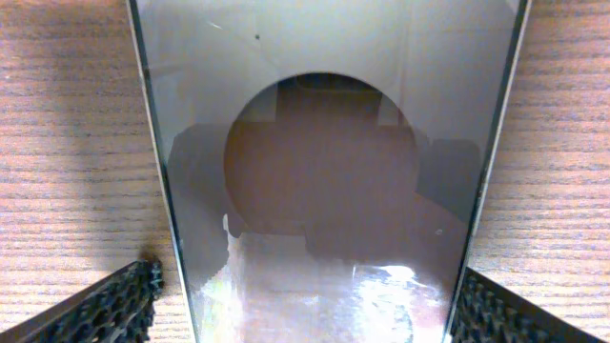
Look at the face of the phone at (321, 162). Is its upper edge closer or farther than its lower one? closer
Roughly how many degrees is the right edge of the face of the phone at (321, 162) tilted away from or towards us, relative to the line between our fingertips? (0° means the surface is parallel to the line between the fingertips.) 0 degrees
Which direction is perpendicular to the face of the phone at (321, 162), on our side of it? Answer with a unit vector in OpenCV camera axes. [-0.01, 0.38, -0.92]
